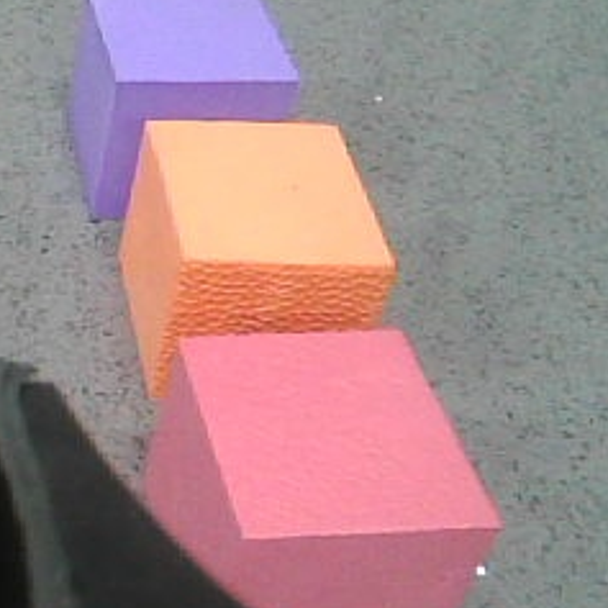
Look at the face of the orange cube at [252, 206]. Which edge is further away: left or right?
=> Right
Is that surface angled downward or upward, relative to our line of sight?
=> Up
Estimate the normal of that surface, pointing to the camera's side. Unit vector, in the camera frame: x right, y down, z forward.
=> (0.23, -0.69, -0.68)
